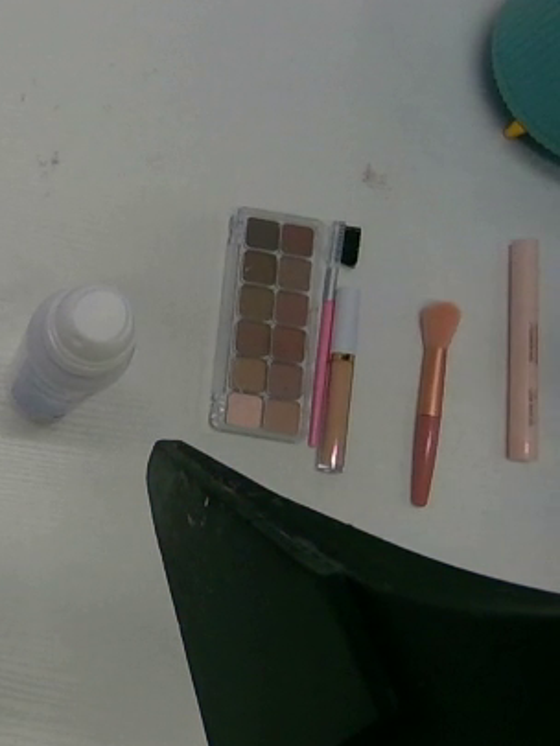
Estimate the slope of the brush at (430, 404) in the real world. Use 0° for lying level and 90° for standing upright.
0 degrees
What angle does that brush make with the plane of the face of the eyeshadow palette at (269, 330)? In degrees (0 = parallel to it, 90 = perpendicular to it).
0 degrees
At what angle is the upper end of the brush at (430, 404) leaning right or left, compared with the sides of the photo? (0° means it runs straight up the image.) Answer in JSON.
{"direction": "right", "degrees": 6}
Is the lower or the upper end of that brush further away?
upper
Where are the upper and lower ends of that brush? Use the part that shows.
(441, 302) and (419, 505)
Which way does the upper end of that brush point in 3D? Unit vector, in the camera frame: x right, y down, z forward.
x=0.13, y=-0.96, z=0.25
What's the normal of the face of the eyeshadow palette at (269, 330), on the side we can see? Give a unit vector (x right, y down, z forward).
x=0.41, y=-0.18, z=-0.90
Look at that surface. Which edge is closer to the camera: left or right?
left
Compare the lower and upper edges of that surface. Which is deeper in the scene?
upper
